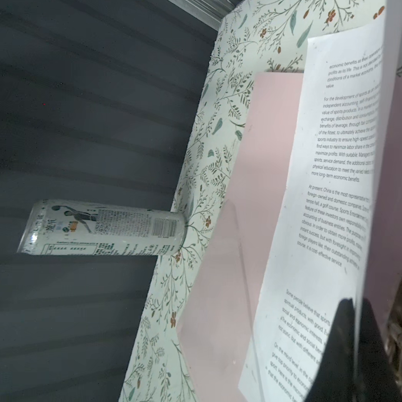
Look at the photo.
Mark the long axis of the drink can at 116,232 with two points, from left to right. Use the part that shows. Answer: 24,225 and 184,237
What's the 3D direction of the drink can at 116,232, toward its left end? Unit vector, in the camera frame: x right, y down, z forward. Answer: [-0.92, -0.20, -0.35]
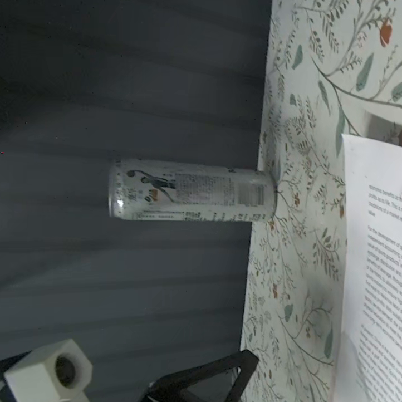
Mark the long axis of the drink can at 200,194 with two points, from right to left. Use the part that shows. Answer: 275,199 and 108,189
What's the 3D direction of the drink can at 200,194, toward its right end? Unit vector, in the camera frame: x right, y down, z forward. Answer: [0.99, 0.03, 0.12]
